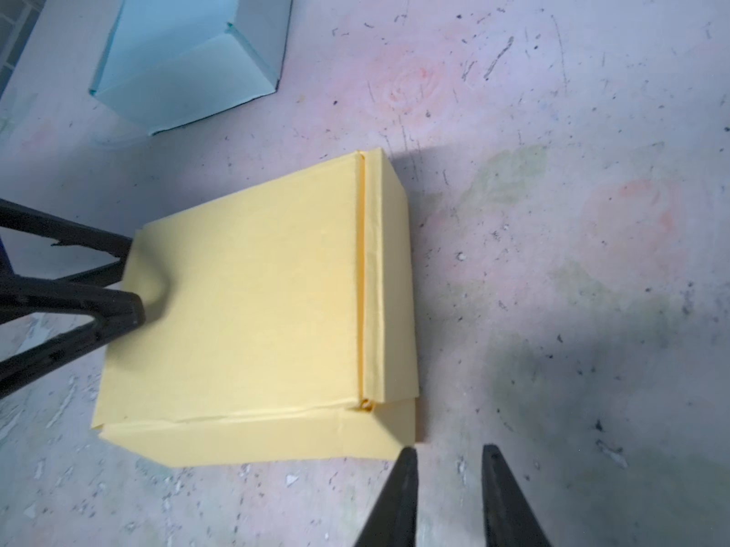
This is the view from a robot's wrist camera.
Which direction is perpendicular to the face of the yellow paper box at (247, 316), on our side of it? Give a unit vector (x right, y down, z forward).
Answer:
x=-0.51, y=-0.28, z=-0.81
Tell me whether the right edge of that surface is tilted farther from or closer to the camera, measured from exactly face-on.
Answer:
closer
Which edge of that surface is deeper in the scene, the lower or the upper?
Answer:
upper
